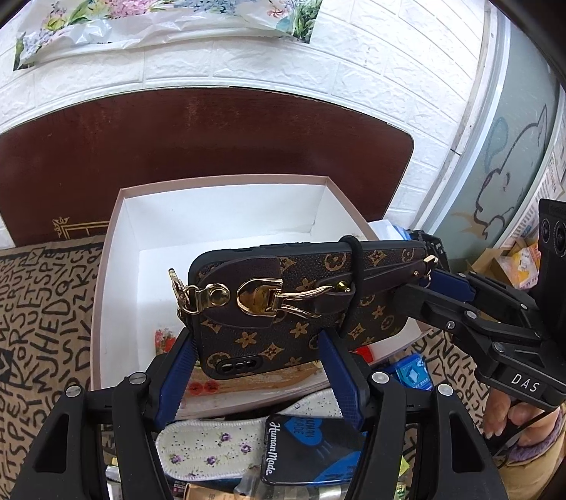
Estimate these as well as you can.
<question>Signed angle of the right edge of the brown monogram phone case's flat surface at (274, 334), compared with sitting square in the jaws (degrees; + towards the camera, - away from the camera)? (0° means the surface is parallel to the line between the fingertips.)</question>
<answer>-17</answer>
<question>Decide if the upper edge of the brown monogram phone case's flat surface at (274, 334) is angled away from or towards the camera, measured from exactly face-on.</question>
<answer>towards</answer>
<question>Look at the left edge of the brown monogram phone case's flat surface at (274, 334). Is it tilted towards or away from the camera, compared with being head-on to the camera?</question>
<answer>towards</answer>
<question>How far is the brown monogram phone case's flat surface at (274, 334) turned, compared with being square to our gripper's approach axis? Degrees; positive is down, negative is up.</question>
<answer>7</answer>
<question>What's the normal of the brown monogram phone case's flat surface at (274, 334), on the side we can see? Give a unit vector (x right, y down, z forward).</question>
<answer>x=0.38, y=0.28, z=-0.88</answer>
